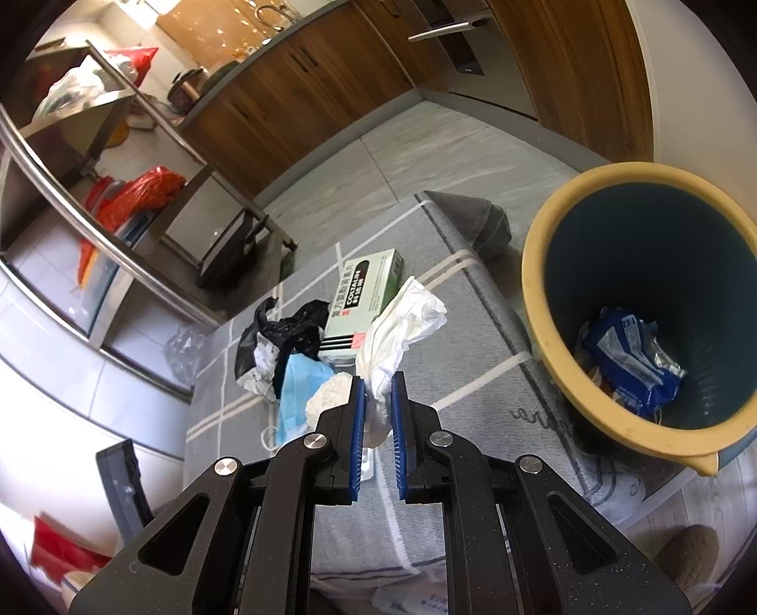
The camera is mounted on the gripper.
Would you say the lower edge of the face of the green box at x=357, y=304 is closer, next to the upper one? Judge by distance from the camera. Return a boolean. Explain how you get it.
Normal (right, down, forward): (-0.54, -0.51, -0.67)
Result: True
